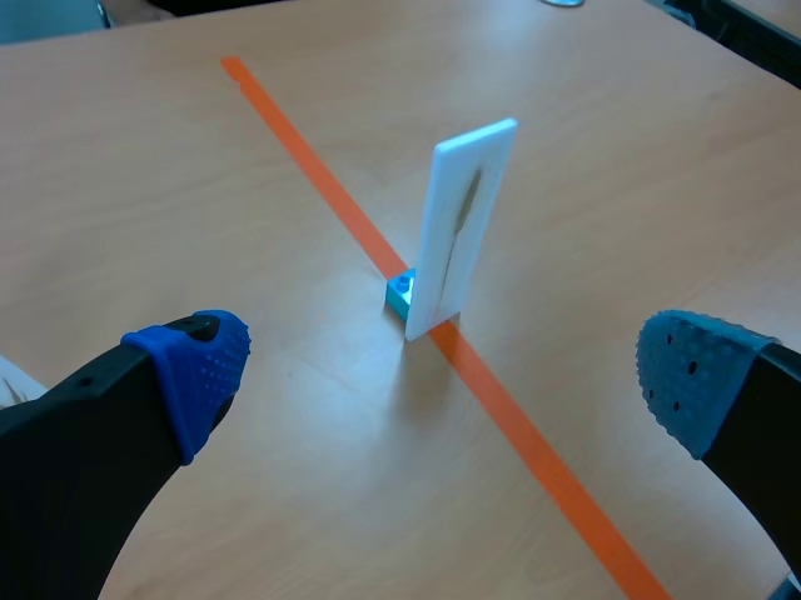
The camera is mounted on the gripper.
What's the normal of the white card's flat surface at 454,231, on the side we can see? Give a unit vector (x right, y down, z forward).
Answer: x=0.60, y=0.65, z=-0.47
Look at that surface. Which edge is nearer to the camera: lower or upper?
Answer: the upper edge
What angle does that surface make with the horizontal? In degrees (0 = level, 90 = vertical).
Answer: 86 degrees
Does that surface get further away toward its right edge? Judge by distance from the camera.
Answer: yep
